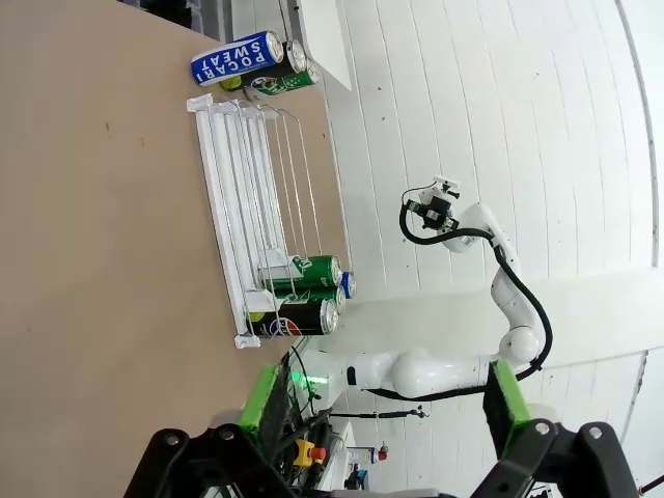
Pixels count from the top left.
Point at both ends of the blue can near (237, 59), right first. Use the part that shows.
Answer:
(282, 45) and (192, 74)
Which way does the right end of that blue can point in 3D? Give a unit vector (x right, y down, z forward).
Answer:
[0.96, -0.10, -0.26]
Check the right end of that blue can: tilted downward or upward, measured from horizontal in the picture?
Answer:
Up
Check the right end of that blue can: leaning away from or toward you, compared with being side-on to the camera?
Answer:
Toward
